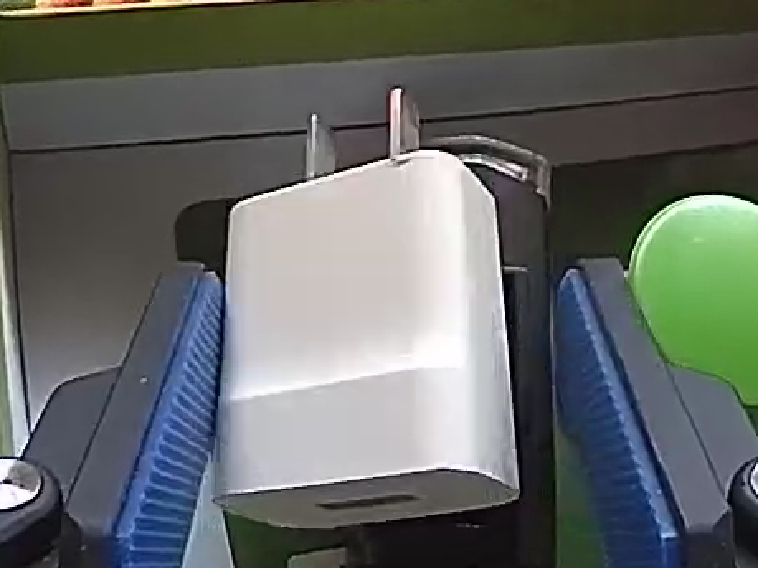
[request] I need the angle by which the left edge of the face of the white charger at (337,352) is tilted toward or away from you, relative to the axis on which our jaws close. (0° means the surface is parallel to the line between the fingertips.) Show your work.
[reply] Normal (right, down, forward): (-0.38, -0.38, -0.84)
Line between the fingertips: (1.00, 0.00, 0.01)
Result: 23 degrees away from me
